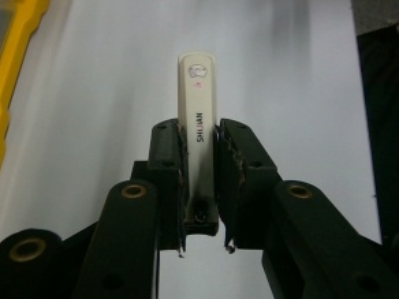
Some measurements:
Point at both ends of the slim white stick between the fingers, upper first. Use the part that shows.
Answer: <195, 52> and <203, 235>
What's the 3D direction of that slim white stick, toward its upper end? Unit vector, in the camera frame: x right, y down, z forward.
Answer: (-0.04, -1.00, 0.06)
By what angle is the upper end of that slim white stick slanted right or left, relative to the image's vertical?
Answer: left by 2°
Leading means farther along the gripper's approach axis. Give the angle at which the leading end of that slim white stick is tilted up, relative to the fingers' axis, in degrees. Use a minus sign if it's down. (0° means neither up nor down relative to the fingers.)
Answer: 66
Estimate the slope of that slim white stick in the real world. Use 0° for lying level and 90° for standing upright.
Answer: 12°
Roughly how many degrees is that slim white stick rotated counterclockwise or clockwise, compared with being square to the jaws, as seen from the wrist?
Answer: counterclockwise by 2°
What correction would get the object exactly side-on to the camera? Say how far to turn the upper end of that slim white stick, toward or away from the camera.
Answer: turn it toward the camera by 5°
